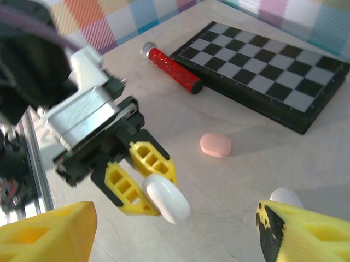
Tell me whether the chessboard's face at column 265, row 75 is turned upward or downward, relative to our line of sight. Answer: Up
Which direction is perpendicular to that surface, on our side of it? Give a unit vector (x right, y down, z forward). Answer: [-0.19, -0.55, -0.81]
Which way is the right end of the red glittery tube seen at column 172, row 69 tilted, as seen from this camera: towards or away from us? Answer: Towards
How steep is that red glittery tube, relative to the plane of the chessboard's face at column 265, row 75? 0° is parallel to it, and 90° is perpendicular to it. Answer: 2 degrees
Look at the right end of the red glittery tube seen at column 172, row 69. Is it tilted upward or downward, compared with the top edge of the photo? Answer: Down
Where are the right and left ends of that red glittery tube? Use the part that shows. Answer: column 200, row 90 and column 142, row 46
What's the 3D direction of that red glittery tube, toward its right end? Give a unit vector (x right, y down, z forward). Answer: [0.61, 0.60, -0.51]
